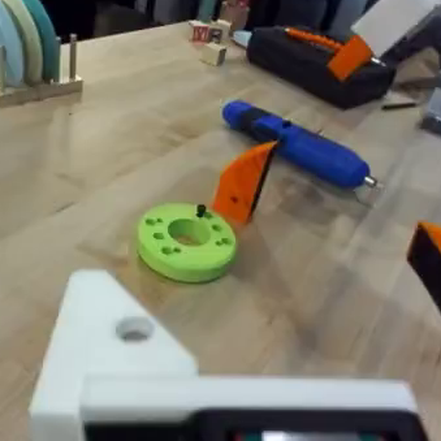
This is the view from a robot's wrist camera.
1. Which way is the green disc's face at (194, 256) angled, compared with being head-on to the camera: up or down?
Up.
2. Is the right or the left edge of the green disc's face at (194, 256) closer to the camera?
The left edge.
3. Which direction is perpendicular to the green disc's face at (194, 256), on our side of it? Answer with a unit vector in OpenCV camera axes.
[0.23, -0.77, -0.60]
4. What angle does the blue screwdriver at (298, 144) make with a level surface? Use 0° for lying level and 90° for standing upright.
1 degree.
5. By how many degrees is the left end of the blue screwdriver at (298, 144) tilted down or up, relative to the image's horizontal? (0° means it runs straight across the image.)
Up by 28 degrees.
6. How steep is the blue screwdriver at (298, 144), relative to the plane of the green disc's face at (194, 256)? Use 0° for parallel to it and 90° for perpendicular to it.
1 degree.
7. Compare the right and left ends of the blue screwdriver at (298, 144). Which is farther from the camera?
The left end.
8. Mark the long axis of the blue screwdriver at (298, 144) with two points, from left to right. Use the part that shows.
(225, 105) and (375, 186)
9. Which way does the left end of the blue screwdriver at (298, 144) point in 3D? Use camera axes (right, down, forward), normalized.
[-0.74, -0.52, 0.42]
